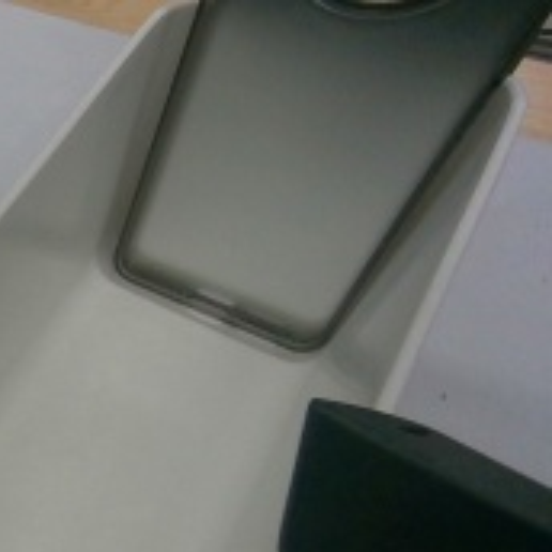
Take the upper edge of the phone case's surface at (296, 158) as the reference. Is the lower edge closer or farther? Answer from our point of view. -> farther
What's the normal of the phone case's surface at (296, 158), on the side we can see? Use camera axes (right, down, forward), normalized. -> [-0.22, 0.44, -0.87]
